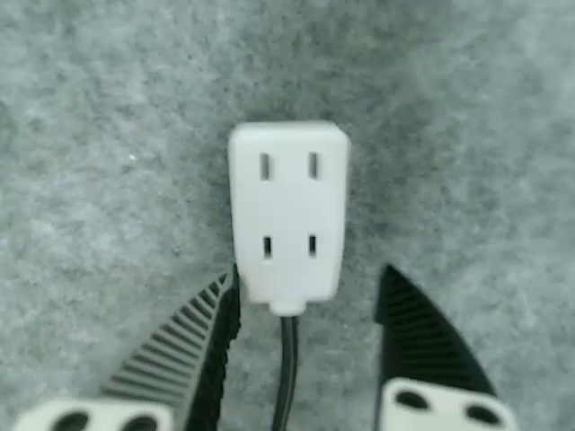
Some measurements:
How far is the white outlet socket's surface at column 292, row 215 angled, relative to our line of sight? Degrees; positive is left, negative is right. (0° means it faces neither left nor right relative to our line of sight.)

-2

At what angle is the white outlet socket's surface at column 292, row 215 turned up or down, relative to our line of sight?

down by 20 degrees

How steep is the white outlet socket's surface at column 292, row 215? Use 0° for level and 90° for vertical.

6 degrees

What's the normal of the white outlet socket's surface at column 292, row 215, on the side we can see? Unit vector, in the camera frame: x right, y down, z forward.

[0.01, 0.34, -0.94]

